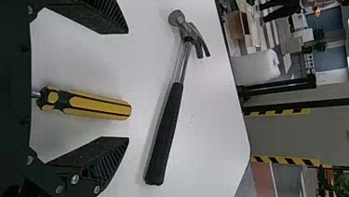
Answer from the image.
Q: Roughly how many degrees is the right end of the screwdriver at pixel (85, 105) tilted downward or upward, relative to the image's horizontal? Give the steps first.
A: Ends: right (131, 112); left (30, 95)
Result: down by 9 degrees
